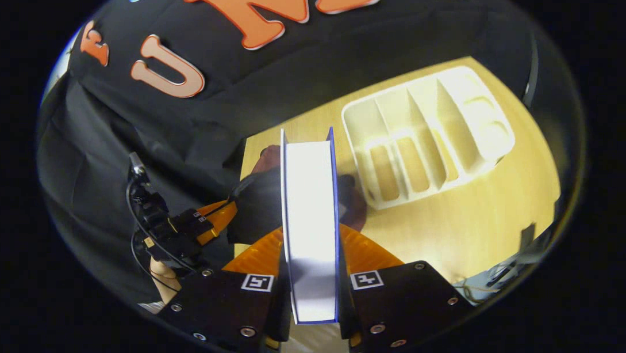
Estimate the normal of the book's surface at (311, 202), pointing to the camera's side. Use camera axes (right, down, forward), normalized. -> [0.05, -0.05, -1.00]
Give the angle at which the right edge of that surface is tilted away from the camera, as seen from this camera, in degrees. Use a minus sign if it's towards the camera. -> 2
